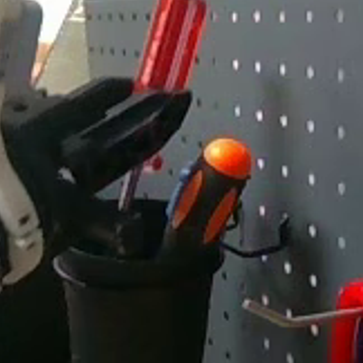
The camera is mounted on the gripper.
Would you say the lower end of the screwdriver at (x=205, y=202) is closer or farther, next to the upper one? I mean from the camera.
Farther.
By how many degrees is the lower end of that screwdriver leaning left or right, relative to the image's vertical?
28 degrees left.
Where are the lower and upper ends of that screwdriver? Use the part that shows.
(x=172, y=263) and (x=237, y=140)
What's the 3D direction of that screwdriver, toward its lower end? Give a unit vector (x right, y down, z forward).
(-0.40, 0.79, 0.47)
